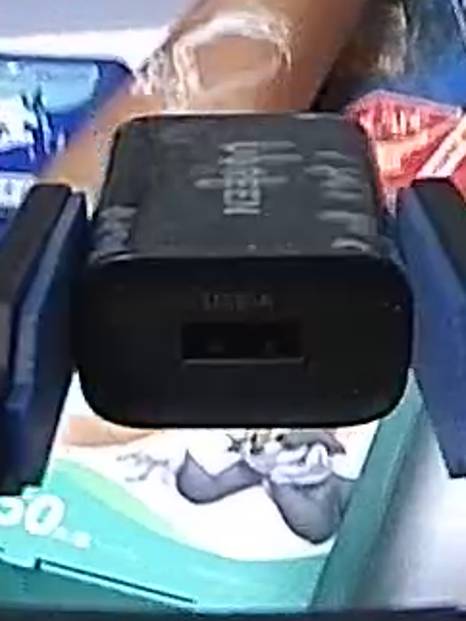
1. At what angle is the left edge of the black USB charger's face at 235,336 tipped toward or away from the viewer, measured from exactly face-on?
1° away
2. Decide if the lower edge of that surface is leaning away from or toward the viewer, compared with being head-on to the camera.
away
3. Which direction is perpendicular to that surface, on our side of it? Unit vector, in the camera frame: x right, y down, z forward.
(-0.01, 0.50, -0.87)
